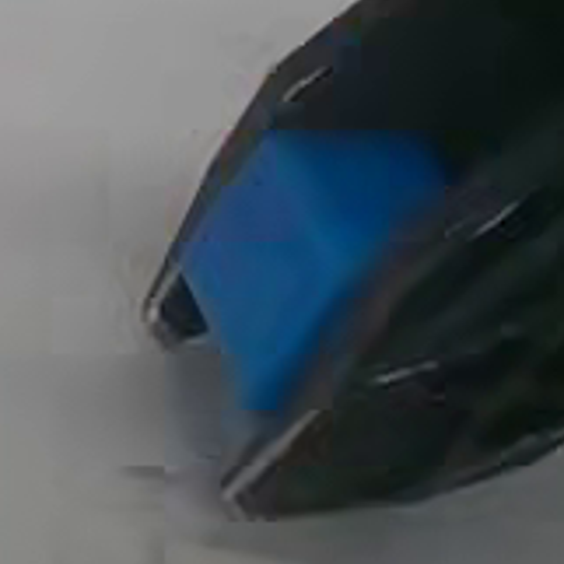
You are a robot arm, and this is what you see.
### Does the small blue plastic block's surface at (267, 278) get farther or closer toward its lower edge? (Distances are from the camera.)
closer

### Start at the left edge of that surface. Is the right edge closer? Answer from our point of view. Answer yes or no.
yes

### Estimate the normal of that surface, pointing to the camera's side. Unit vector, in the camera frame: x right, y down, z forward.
[-0.76, -0.31, -0.57]

